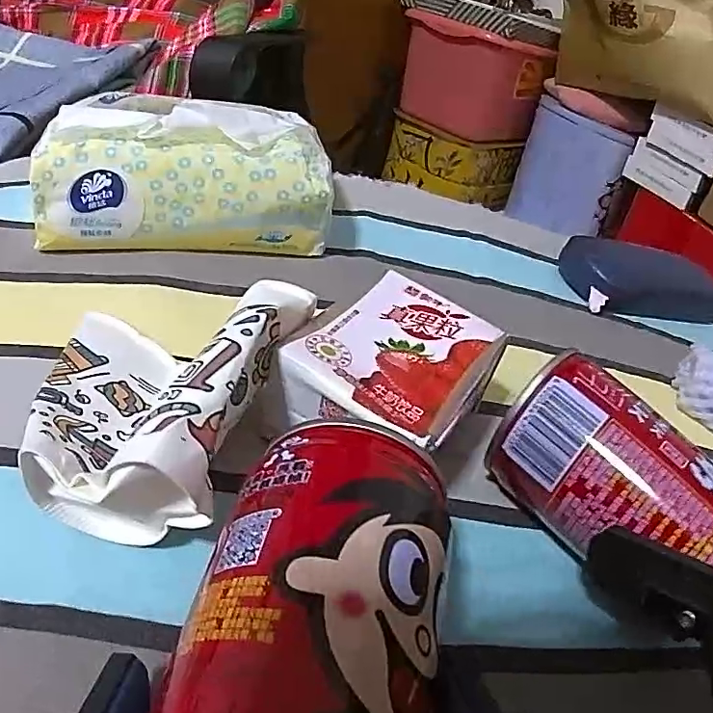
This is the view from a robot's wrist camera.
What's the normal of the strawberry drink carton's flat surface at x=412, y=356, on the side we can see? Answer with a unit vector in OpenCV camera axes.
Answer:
(0.19, -0.73, -0.66)
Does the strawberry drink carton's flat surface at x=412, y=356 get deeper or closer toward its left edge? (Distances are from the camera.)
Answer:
Closer
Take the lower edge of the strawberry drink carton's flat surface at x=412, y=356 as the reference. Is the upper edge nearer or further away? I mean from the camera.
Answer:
Further away
